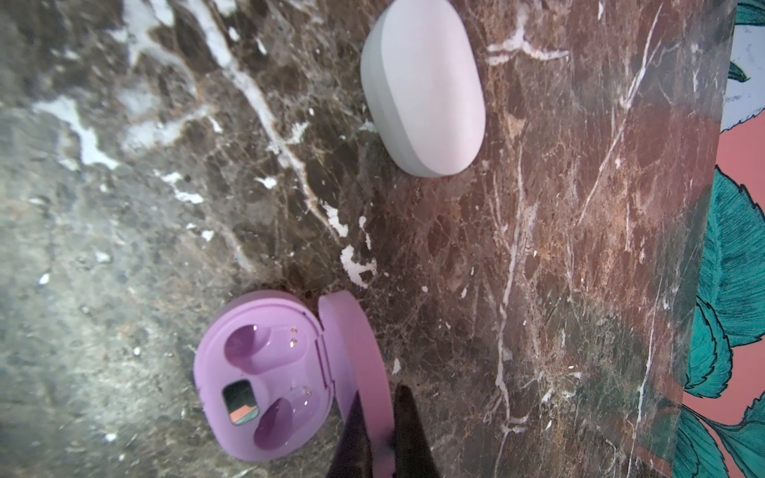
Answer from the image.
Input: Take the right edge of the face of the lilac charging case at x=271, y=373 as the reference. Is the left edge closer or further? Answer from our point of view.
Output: Closer.
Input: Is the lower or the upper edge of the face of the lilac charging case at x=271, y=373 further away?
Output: Lower.
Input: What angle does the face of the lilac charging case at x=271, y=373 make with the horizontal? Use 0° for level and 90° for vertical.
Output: 2°.
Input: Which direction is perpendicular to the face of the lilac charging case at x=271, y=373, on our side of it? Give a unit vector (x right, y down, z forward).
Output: x=0.49, y=0.14, z=-0.86
